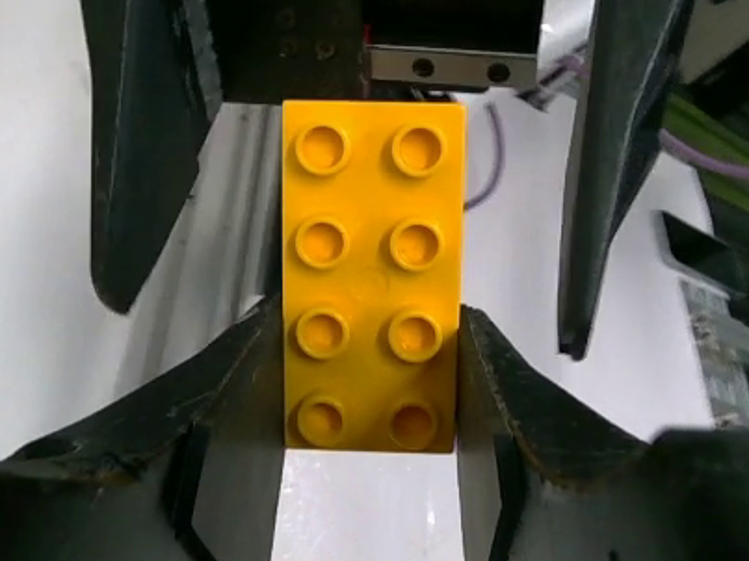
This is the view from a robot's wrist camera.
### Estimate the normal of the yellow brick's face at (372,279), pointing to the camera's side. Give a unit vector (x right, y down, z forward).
x=-0.06, y=0.13, z=-0.99

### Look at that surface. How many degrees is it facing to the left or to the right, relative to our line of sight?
To the left by 4°

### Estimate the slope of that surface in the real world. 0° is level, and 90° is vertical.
50°

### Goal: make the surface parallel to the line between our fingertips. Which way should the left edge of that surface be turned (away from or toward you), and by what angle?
Turn it toward me by 1°

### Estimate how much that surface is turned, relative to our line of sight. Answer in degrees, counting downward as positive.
7

